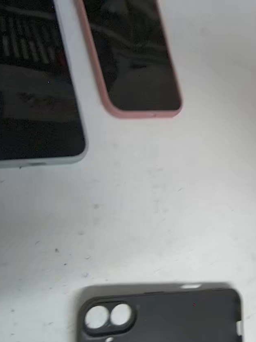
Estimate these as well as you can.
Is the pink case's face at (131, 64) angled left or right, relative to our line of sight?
Right.

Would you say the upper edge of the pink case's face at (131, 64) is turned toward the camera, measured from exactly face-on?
No.

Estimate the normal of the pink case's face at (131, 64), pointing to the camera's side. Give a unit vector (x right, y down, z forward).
x=0.35, y=-0.30, z=-0.89

